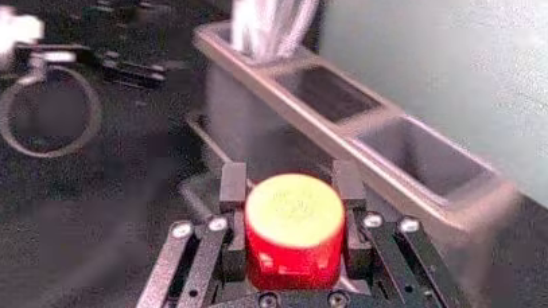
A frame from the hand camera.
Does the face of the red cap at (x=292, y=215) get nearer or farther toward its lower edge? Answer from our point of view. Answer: Nearer.
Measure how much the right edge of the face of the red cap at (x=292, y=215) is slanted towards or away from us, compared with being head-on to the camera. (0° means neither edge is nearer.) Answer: 0°.
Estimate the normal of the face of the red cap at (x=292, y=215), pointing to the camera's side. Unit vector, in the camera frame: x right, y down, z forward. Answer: (-0.01, -0.80, -0.61)
